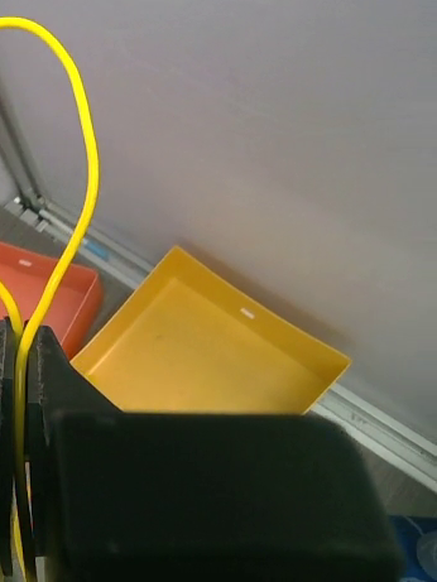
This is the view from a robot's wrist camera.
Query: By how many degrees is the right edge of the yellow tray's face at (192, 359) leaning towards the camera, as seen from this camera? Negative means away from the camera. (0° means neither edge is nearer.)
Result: -1
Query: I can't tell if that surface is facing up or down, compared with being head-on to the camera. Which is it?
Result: Up
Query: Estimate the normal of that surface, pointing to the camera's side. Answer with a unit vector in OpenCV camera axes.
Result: x=0.06, y=-0.42, z=-0.91
